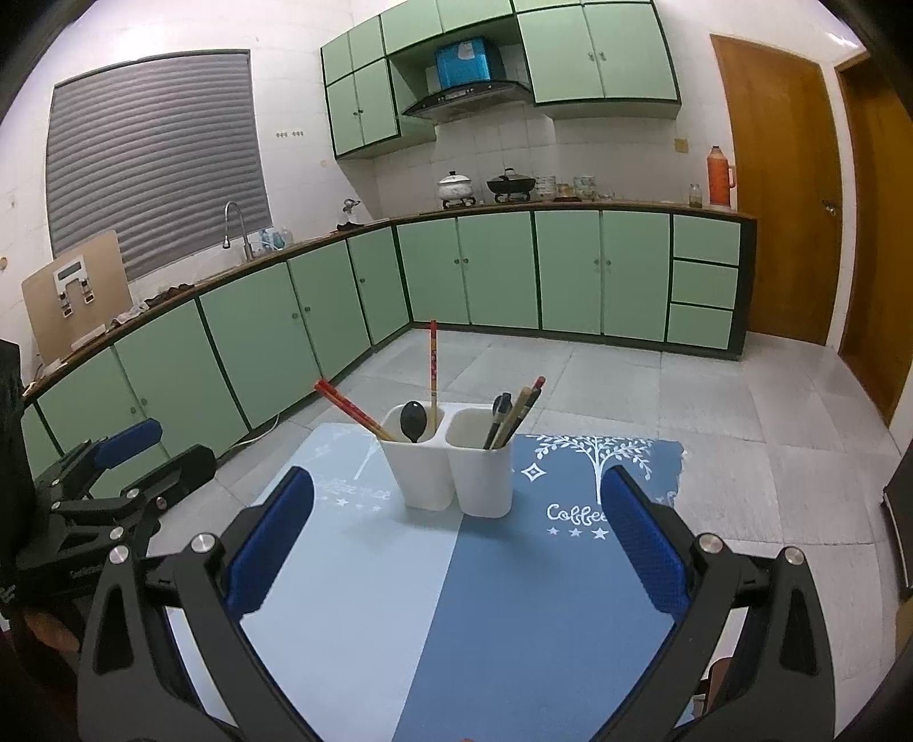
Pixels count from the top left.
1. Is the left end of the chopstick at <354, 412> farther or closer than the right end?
Closer
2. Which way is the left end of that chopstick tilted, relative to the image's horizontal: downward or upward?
Up
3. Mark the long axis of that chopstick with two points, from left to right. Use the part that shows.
<316, 382> and <393, 441>
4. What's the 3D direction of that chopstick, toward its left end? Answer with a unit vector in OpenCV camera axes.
[-0.54, -0.60, -0.59]
